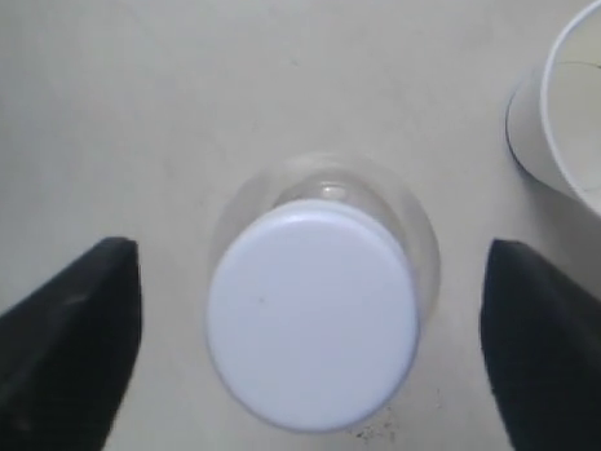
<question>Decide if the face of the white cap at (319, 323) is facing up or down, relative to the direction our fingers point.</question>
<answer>up</answer>
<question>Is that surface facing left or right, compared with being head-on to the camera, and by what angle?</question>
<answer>4 degrees left</answer>
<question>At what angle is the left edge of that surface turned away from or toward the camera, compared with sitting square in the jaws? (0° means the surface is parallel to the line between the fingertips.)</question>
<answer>5 degrees away</answer>
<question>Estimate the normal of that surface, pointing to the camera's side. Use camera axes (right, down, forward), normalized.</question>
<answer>[-0.09, 0.06, -0.99]</answer>
